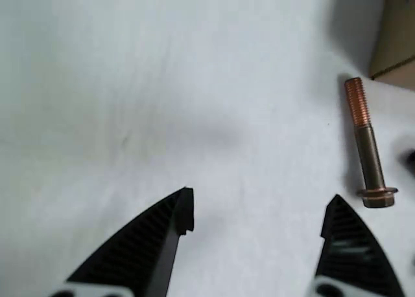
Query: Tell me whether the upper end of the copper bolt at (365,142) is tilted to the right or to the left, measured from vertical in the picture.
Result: To the left
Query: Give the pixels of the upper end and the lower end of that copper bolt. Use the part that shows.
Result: (351,78) and (380,207)
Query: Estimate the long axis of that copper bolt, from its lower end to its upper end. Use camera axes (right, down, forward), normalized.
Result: x=-0.17, y=-0.98, z=0.11
